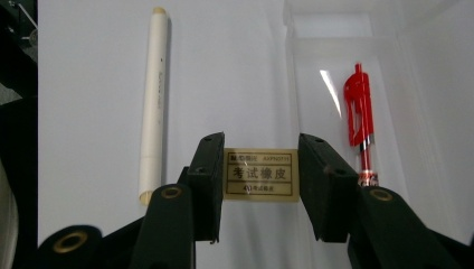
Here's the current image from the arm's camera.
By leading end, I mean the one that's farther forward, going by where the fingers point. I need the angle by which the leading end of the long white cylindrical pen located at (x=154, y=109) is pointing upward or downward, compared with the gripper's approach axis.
upward by 54 degrees
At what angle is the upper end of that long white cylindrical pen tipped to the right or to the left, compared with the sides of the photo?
to the right by 3 degrees
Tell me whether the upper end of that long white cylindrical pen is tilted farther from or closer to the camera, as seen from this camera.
farther from the camera
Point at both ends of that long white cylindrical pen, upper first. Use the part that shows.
(x=159, y=7) and (x=149, y=204)
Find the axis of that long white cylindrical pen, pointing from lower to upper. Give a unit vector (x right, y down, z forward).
[-0.06, -0.95, 0.31]
